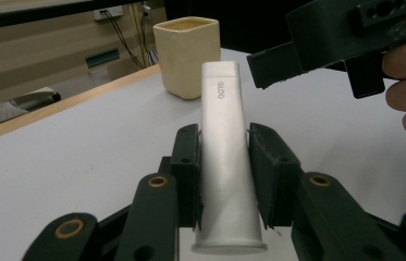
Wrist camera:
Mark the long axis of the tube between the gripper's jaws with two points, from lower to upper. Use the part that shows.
(230, 253) and (220, 61)
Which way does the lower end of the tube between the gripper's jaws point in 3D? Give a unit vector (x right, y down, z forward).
(0.00, 0.86, -0.51)
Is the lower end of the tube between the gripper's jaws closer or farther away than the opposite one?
Closer.
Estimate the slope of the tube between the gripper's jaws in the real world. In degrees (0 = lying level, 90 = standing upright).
25°.
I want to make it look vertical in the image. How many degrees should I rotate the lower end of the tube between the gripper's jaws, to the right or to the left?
Turn it left by 3°.
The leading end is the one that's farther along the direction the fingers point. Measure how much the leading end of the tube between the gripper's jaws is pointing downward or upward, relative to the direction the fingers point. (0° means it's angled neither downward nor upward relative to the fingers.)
Up by 42°.
